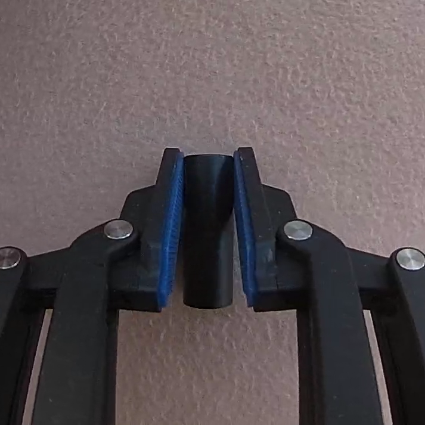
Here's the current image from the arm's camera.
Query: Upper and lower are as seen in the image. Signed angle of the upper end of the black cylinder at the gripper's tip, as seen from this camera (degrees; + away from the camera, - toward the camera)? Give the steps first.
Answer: Ends: upper [206, 154]; lower [208, 309]
Axis, lower to upper (right, down, forward): x=-0.02, y=-1.00, z=-0.07
Result: -8
